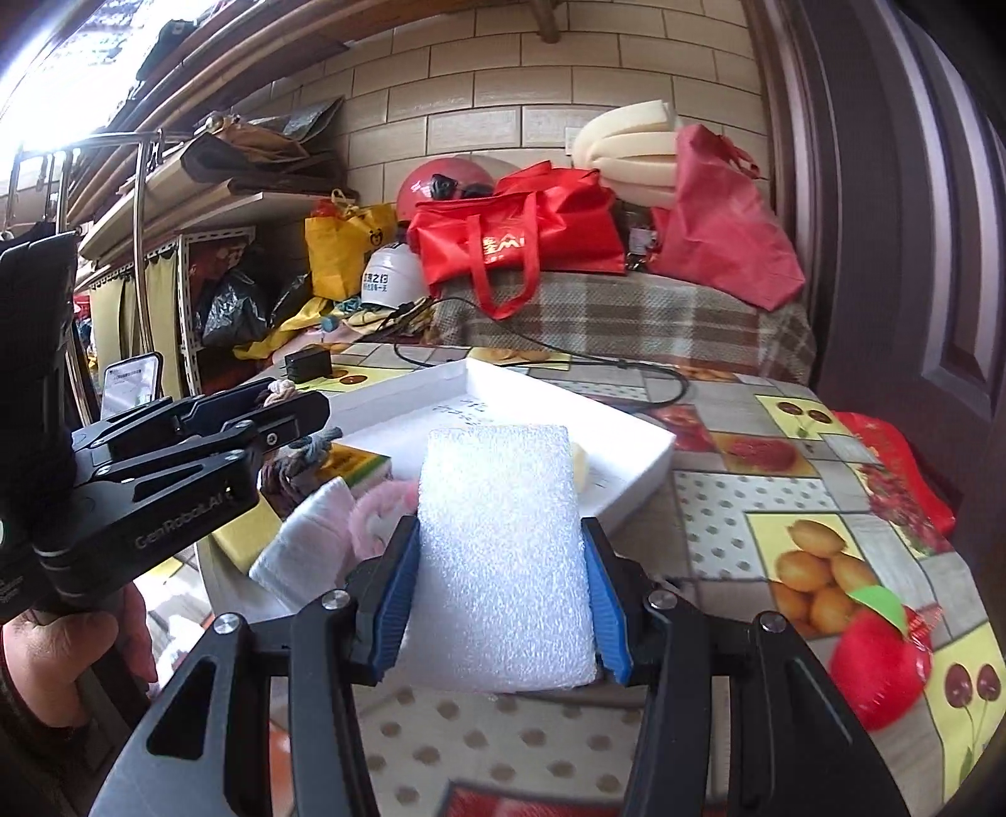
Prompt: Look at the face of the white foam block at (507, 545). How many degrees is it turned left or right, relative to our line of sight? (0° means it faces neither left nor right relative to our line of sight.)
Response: Left by 6°

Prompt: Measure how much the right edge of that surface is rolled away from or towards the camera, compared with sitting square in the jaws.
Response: Towards the camera by 7°

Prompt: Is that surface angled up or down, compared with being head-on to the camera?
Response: Up

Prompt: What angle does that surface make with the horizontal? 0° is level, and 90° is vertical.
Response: 24°

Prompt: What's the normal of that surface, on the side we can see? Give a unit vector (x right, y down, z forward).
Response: [-0.11, -0.66, -0.74]

